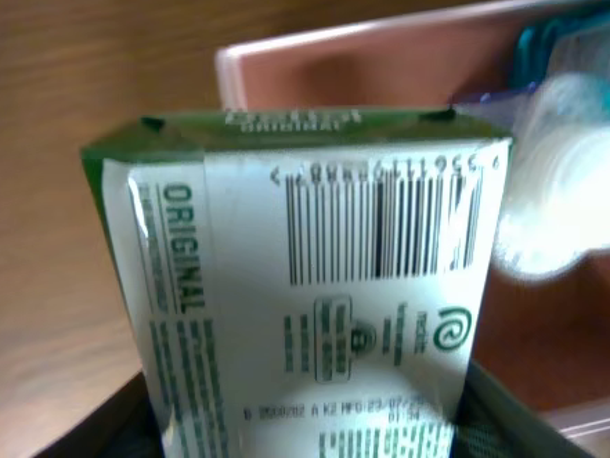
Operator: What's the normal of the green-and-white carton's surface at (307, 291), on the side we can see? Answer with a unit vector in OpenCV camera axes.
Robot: x=0.05, y=0.46, z=-0.88
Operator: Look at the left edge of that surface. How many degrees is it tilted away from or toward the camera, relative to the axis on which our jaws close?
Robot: Toward by 4 degrees
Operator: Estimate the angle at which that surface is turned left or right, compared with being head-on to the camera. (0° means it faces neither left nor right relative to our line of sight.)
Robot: Right by 4 degrees
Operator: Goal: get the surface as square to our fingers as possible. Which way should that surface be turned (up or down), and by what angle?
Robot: Turn it down by 1 degree
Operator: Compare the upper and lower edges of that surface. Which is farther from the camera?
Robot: Lower
